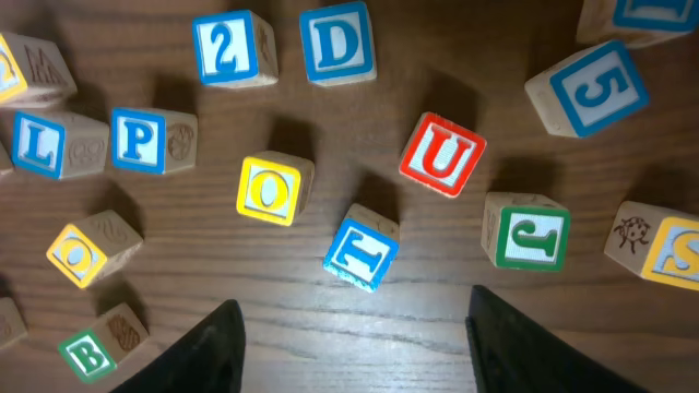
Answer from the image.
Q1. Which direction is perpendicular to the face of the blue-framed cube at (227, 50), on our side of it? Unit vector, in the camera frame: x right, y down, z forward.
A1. x=-0.16, y=0.20, z=-0.97

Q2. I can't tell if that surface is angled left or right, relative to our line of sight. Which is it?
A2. left

